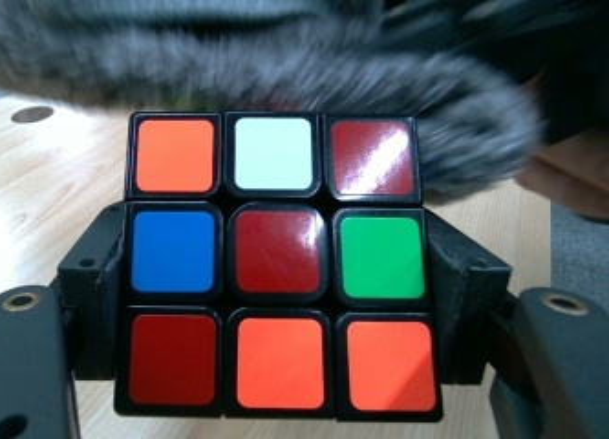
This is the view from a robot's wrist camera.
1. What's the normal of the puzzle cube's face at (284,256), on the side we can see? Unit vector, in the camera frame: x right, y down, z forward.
(0.17, -0.25, -0.95)
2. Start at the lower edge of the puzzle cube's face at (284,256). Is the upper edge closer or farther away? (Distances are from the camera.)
Farther away
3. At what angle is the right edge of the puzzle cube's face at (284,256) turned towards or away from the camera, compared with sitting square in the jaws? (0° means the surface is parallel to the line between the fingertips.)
Towards the camera by 2 degrees
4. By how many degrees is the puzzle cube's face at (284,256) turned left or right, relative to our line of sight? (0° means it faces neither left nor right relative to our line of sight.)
Right by 7 degrees
